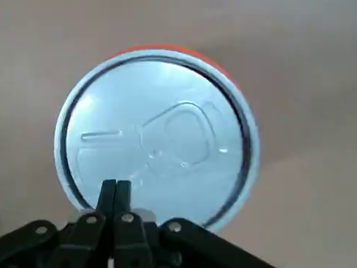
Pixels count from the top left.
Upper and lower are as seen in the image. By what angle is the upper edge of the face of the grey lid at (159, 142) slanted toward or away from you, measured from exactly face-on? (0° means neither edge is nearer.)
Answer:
14 degrees toward
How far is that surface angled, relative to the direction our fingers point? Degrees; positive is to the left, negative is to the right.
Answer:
7
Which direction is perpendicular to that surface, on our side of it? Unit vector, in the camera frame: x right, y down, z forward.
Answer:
[0.02, 0.21, -0.98]
